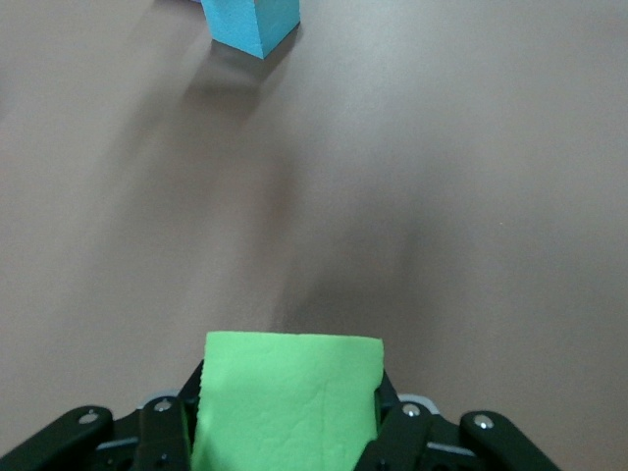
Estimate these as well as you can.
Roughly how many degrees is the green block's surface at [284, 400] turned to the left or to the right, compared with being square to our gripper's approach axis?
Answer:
5 degrees to the right
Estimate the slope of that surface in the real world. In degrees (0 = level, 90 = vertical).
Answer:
5 degrees
